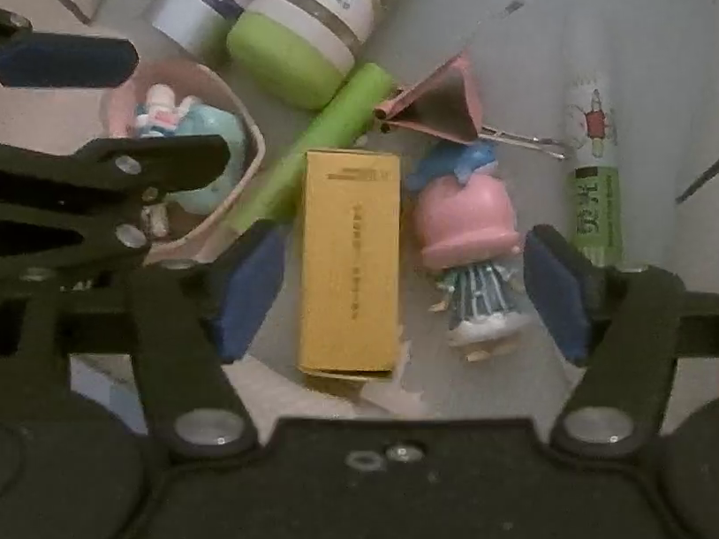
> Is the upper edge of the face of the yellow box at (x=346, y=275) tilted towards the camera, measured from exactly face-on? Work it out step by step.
Normal (right, down, forward): x=0.14, y=-0.15, z=-0.98
Result: No.
